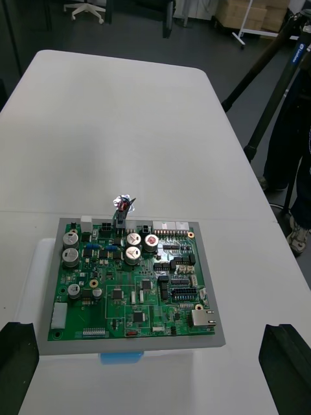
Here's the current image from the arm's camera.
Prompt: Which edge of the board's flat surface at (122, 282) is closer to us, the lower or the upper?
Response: The lower edge.

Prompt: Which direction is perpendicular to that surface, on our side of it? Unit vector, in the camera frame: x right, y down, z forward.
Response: [0.15, -0.62, -0.77]

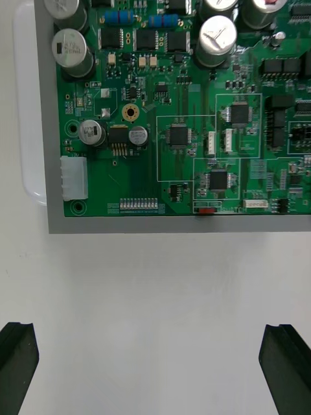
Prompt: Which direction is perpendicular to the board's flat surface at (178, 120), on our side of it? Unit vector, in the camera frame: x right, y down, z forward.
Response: [-0.02, 0.15, -0.99]

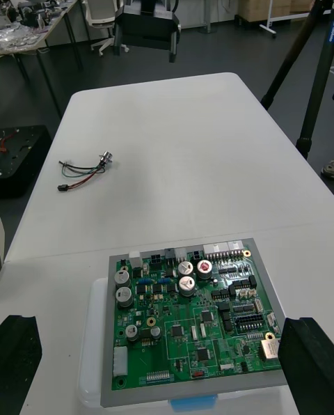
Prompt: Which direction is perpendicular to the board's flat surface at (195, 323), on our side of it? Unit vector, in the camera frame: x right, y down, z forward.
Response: [-0.09, -0.66, -0.74]

